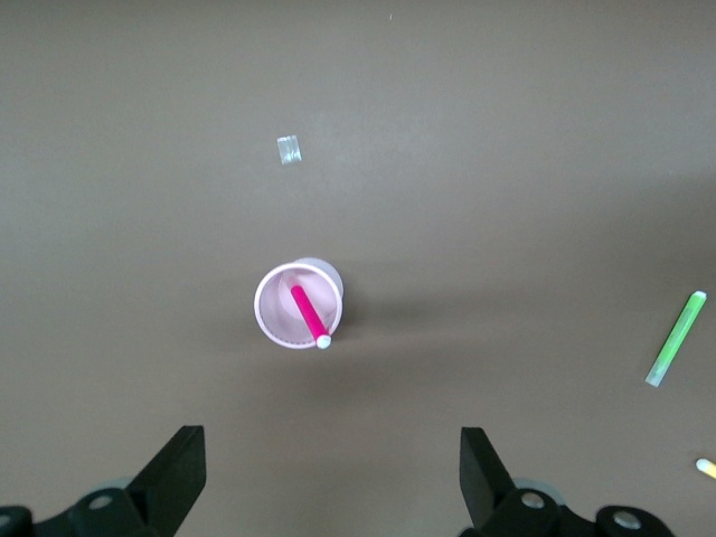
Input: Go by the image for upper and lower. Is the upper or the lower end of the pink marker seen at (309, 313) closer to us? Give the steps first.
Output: Ends: lower (327, 347); upper (291, 279)
Axis, upper to lower (right, down, forward): (0.40, 0.52, -0.75)
Result: the lower end
